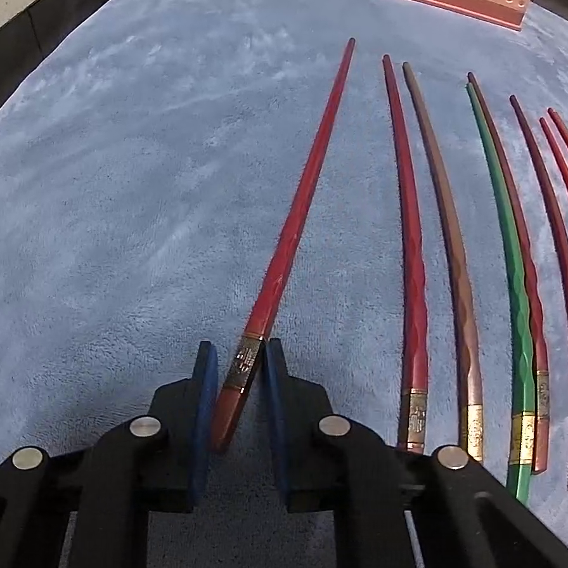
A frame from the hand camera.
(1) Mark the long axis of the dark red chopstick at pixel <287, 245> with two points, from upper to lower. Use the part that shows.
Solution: <352, 38> and <212, 449>
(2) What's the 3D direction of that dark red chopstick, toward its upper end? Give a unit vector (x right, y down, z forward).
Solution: [0.28, -0.85, 0.45]
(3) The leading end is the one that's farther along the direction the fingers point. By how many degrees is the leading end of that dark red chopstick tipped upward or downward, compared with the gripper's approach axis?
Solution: upward by 44°
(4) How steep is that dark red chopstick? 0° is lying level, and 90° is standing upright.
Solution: 0°
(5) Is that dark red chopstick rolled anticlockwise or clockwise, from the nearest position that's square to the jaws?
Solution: clockwise
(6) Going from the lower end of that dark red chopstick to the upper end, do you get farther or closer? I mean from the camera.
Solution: farther
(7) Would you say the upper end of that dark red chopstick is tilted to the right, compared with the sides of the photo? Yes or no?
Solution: yes
